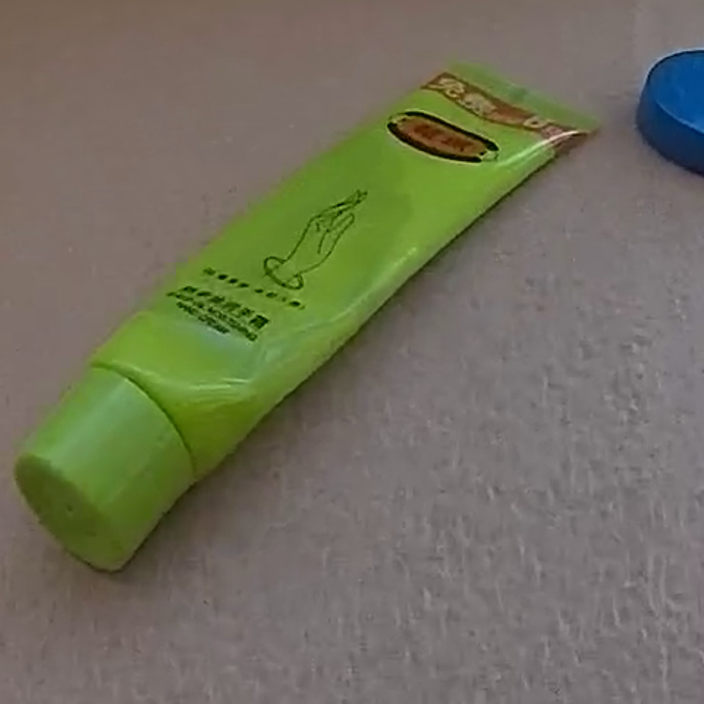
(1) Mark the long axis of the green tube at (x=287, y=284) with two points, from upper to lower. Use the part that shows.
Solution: (x=551, y=62) and (x=70, y=552)
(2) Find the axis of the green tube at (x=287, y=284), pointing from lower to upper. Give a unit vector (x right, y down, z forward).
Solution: [0.51, -0.59, 0.63]
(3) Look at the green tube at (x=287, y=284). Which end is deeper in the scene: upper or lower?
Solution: upper
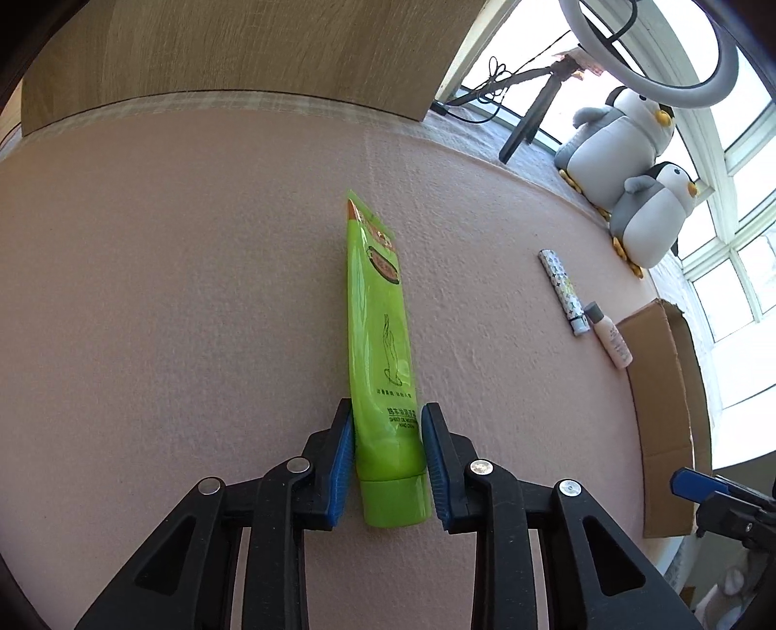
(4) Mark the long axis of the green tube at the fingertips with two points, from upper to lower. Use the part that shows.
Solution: (x=365, y=189) and (x=398, y=526)
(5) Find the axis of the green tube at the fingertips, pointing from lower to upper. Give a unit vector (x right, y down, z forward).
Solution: [-0.10, -0.90, 0.41]
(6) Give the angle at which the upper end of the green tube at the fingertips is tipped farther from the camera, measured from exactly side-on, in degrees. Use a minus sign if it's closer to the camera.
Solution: 23
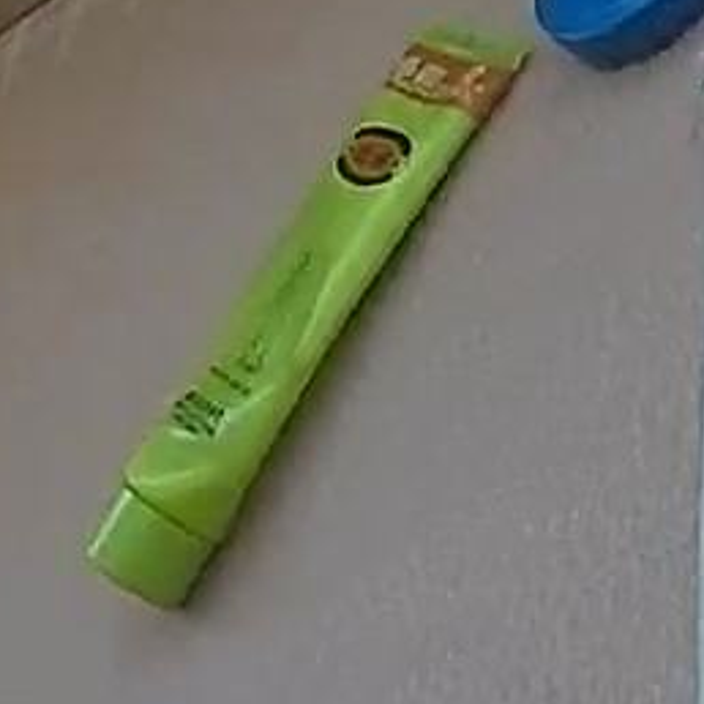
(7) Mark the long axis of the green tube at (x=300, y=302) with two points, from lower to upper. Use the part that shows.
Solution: (x=130, y=592) and (x=486, y=21)
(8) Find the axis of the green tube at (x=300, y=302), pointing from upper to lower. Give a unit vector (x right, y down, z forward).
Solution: [-0.53, 0.84, -0.10]
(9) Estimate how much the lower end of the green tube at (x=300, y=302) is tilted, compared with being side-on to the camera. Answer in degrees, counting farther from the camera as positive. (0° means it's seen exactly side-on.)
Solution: -6
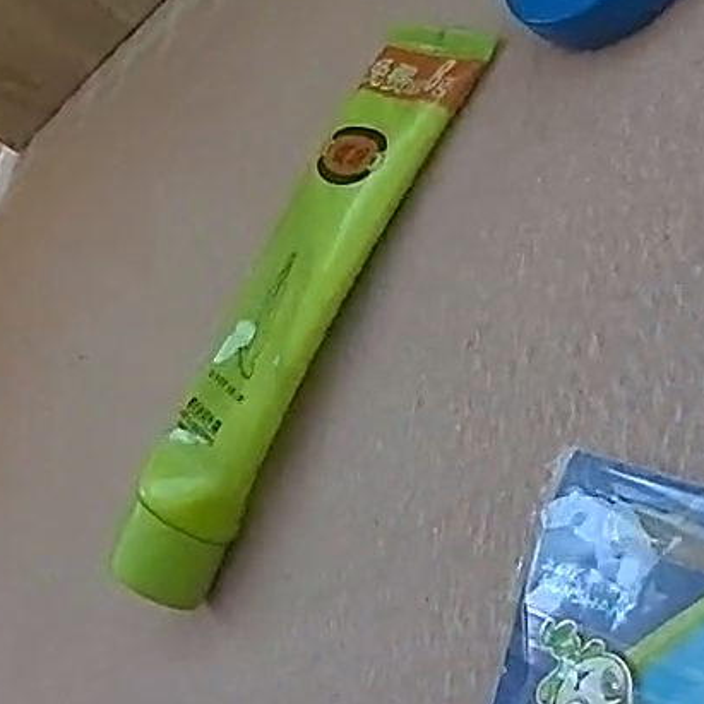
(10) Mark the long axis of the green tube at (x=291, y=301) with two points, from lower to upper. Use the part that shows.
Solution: (x=152, y=601) and (x=459, y=17)
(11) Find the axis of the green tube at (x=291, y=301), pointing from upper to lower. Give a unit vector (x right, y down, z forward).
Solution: [-0.46, 0.89, -0.02]
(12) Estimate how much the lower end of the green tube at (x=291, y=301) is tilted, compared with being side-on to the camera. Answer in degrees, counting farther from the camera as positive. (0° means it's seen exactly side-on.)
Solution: -2
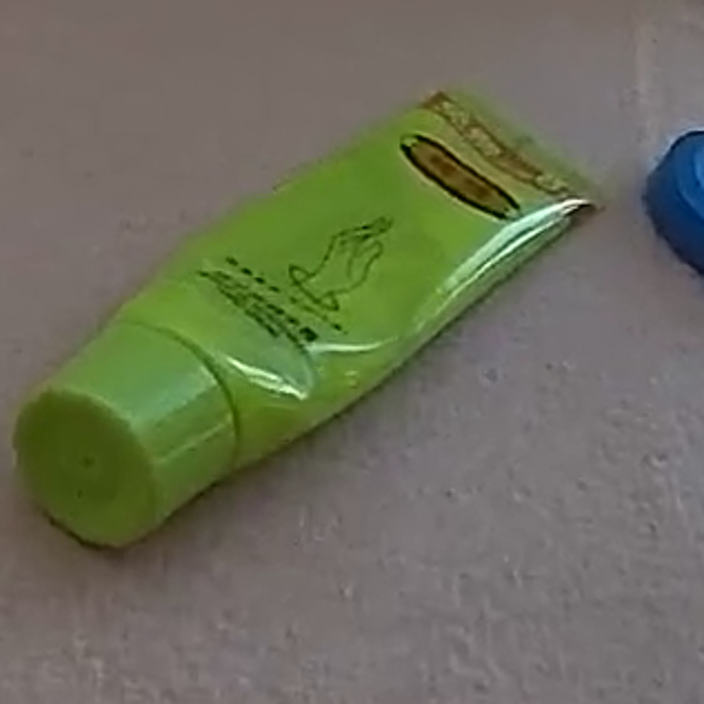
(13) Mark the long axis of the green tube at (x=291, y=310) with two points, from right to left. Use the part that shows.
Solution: (x=551, y=126) and (x=45, y=513)
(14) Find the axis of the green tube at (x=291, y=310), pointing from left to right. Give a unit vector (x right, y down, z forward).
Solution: [0.46, -0.40, 0.79]
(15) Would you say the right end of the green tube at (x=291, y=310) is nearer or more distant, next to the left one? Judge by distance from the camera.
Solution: more distant
